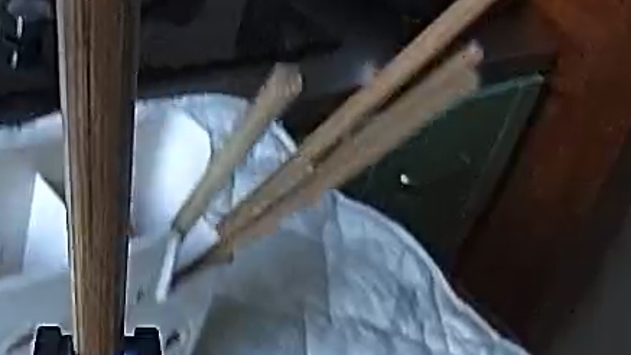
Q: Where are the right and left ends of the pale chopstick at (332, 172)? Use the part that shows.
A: (487, 58) and (174, 282)
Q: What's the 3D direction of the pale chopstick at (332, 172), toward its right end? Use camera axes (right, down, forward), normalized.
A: x=0.73, y=-0.52, z=-0.43
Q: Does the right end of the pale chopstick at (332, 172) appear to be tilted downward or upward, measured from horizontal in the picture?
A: upward
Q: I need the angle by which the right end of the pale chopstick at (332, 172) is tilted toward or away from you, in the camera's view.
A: toward me by 26°
